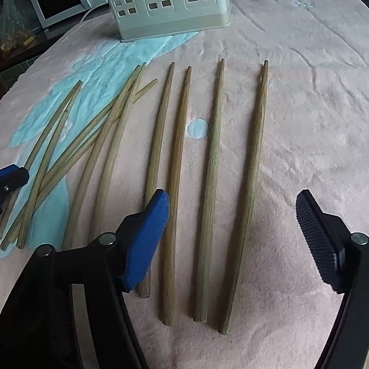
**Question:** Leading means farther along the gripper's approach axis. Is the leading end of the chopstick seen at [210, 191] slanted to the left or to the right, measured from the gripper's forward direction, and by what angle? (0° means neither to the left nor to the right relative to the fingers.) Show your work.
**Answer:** Ends: upper [223, 58]; lower [200, 322]
Axis, lower to upper (right, down, forward): (0.14, -0.88, 0.45)
Fingers: (0.18, -0.46, 0.87)
Result: 2 degrees to the right.

